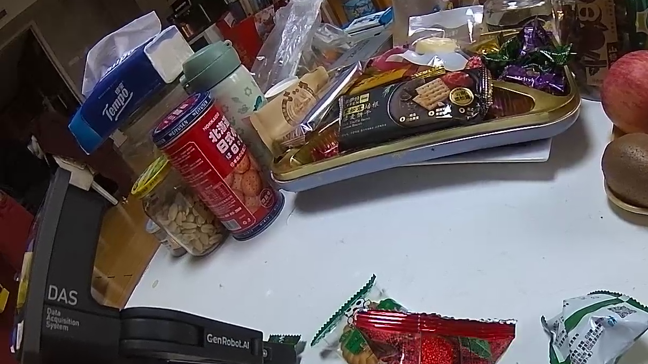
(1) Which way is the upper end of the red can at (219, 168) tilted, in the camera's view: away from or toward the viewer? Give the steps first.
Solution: Ends: upper (174, 109); lower (267, 227)
Axis, lower to upper (right, down, forward): x=-0.48, y=-0.73, z=-0.48
Result: Toward the viewer
